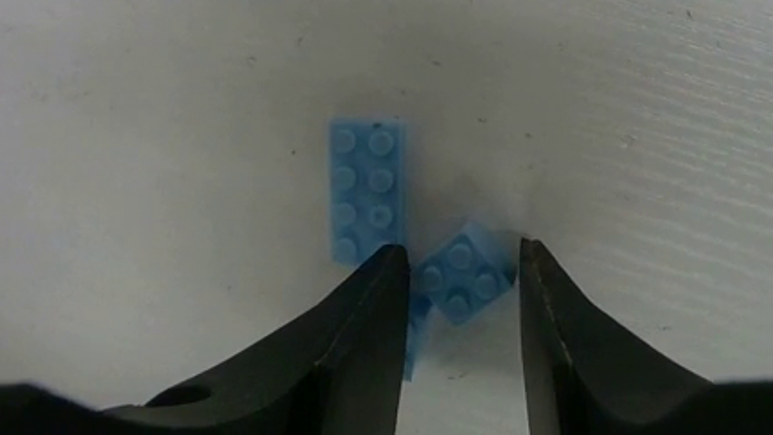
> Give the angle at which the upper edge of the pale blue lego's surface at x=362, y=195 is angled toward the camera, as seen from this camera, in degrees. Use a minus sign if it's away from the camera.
17
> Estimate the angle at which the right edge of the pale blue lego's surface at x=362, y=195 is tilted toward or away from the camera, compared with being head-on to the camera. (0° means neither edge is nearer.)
24° toward
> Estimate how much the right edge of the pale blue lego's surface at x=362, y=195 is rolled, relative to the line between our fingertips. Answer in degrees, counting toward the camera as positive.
13
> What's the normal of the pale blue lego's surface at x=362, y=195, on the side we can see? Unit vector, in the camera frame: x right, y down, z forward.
x=-0.36, y=0.30, z=-0.88
